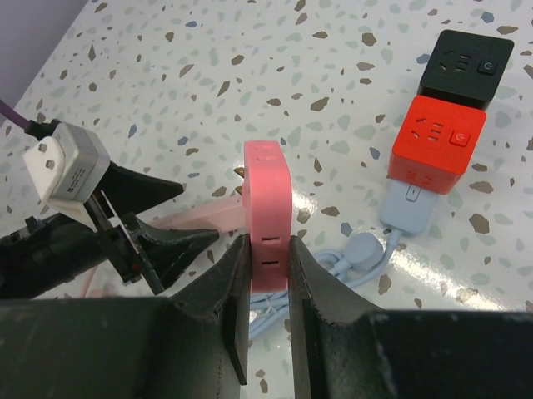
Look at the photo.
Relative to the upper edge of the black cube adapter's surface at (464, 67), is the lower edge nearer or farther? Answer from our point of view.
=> nearer
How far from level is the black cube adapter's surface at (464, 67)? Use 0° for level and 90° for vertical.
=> 1°
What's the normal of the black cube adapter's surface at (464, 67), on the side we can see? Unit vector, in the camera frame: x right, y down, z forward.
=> x=-0.31, y=-0.24, z=-0.92
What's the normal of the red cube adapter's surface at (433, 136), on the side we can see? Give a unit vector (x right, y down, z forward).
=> x=-0.30, y=-0.26, z=-0.92
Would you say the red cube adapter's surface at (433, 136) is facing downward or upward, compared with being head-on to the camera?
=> upward
